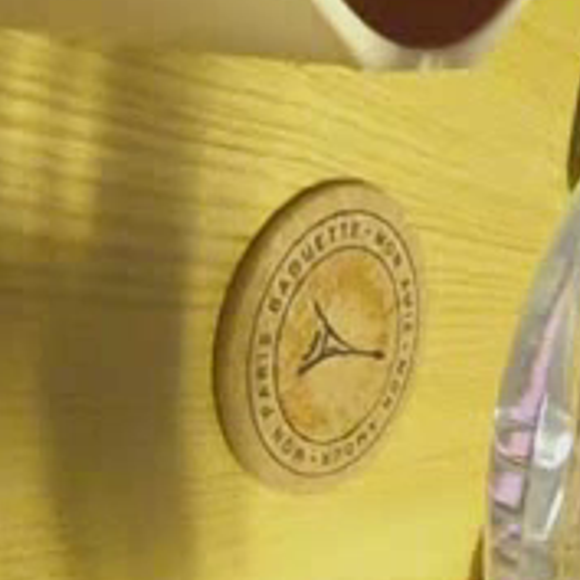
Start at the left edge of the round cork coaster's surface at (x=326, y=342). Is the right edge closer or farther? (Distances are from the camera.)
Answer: Farther
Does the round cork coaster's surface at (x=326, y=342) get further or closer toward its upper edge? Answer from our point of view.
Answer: Closer
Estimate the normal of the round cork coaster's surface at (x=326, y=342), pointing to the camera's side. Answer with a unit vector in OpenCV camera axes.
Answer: (0.76, 0.12, -0.63)
